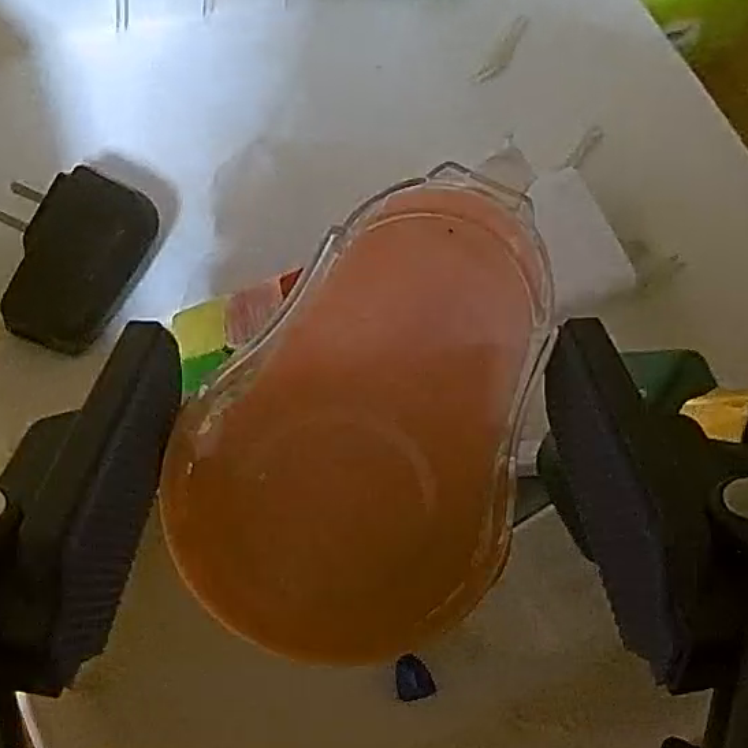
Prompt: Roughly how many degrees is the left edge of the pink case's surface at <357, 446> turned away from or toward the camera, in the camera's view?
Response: 3° toward the camera

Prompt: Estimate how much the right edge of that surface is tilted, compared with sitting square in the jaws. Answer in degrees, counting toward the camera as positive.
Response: -2

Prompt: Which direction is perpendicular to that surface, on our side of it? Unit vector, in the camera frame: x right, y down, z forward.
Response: [0.06, -0.10, -0.99]

